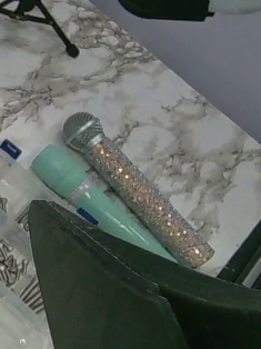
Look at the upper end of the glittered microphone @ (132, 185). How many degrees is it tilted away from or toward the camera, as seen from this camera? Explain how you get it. Ends: upper (69, 118); lower (203, 262)
Axis, lower to upper (right, down, forward): [-0.65, -0.76, -0.04]
Result: toward by 4°
